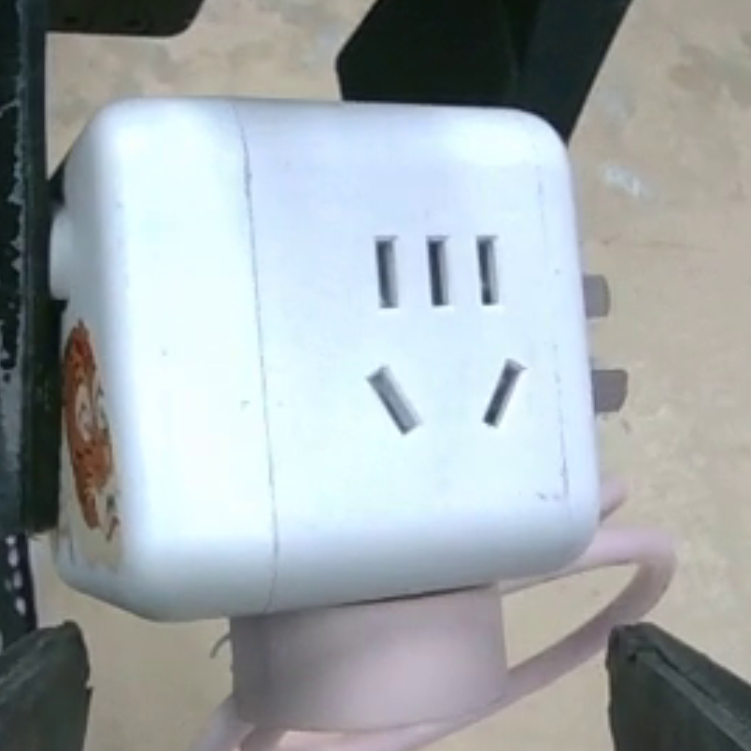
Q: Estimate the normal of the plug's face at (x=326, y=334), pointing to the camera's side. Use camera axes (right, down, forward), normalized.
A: (0.37, -0.10, -0.92)
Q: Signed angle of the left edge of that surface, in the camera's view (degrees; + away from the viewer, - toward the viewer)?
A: -20
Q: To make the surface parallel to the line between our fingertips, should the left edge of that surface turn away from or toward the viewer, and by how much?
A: turn it 21 degrees away from the viewer
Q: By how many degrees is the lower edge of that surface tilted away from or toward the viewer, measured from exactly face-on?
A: 8 degrees toward the viewer
